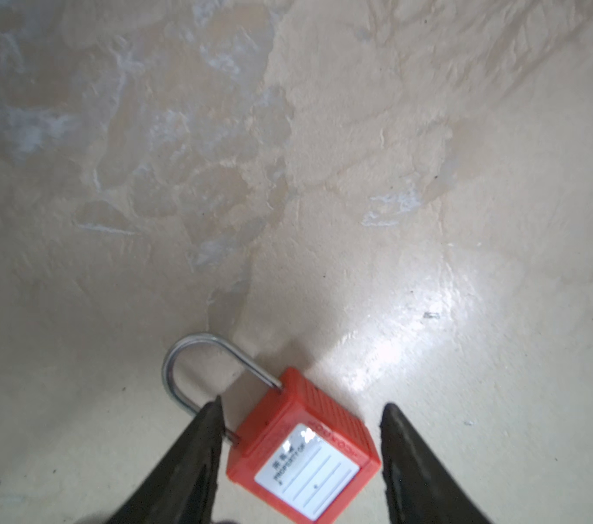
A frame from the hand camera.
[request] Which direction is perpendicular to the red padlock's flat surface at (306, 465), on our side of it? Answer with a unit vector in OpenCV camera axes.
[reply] x=0.06, y=0.17, z=-0.98
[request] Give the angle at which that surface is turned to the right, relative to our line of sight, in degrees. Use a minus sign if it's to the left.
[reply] 7
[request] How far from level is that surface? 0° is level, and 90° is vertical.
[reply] 1 degree.
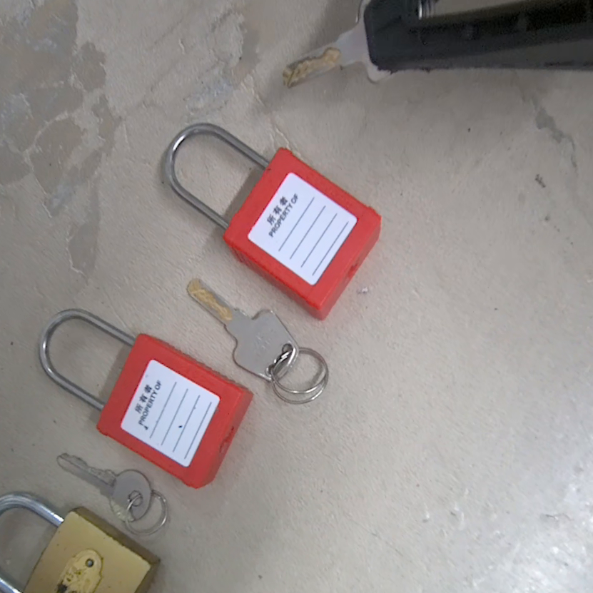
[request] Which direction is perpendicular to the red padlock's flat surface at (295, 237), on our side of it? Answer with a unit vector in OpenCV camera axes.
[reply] x=-0.12, y=-0.26, z=-0.96
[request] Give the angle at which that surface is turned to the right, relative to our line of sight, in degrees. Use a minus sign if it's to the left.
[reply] -8
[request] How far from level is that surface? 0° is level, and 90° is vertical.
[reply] 0 degrees.
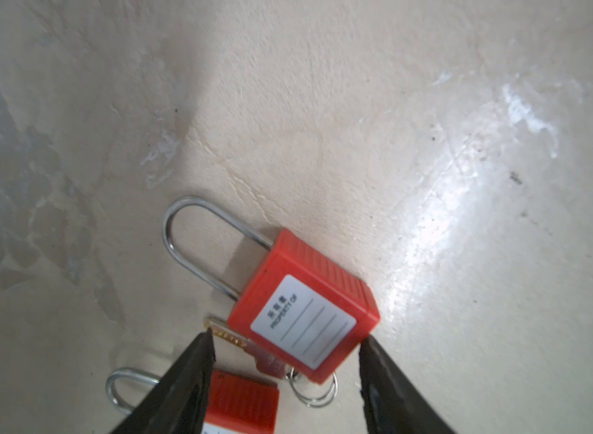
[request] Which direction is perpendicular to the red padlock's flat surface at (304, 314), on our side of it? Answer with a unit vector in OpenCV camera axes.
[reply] x=-0.06, y=0.29, z=-0.95
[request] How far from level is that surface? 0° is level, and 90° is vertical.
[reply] 1 degree.
